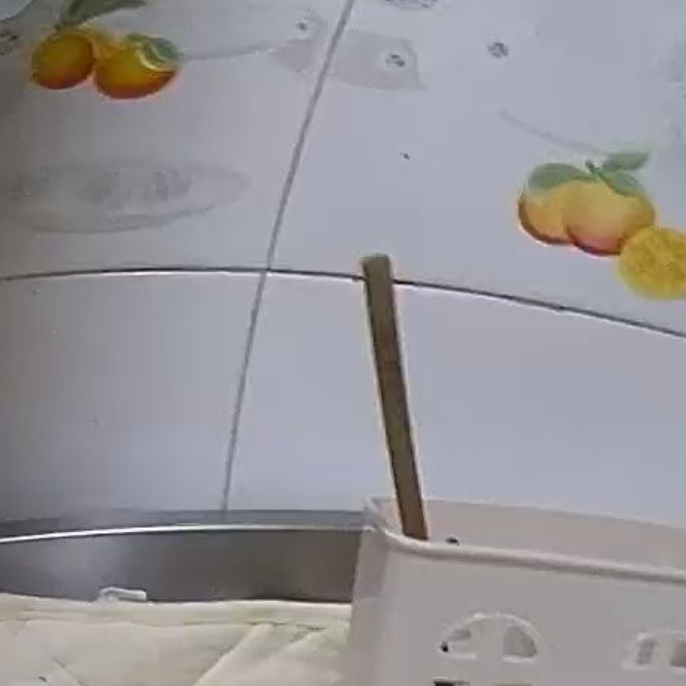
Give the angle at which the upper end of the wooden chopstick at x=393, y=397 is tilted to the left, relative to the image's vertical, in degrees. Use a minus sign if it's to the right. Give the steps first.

Ends: upper x=375, y=254; lower x=416, y=541
Result: 8

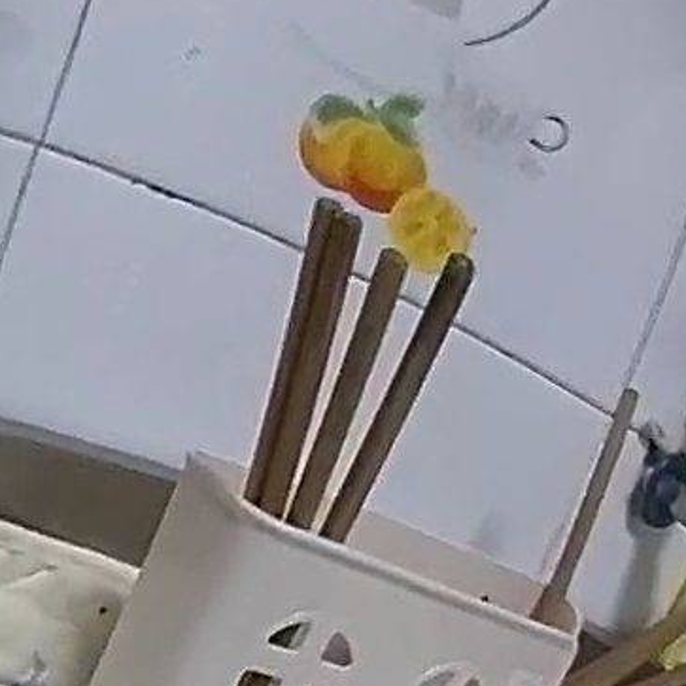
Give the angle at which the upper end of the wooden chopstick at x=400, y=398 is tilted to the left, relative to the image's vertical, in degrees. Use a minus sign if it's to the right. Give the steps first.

Ends: upper x=465, y=256; lower x=329, y=539
Result: -26

